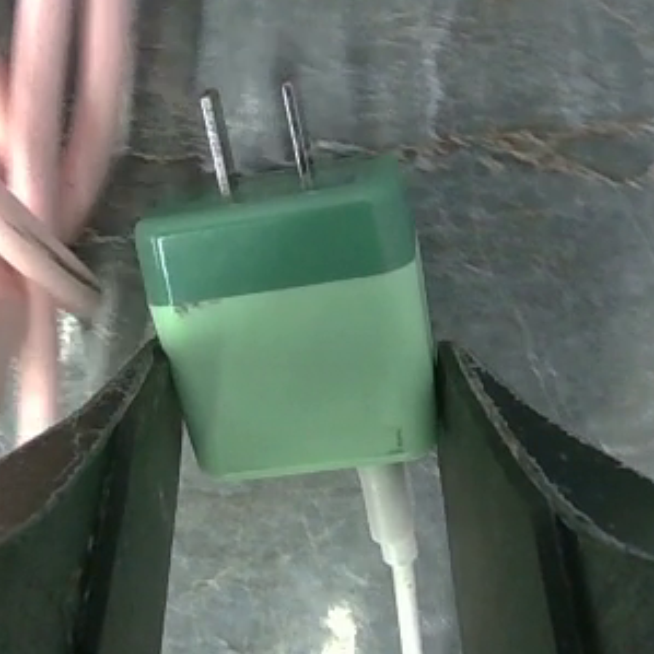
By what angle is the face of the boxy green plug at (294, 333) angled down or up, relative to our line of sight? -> 24° down
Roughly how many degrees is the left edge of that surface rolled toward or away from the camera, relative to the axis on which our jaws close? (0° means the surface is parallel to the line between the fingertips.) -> 5° away from the camera
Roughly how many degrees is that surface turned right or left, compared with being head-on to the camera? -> 7° left
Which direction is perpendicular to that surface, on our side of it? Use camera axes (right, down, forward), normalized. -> [-0.08, 0.40, -0.91]
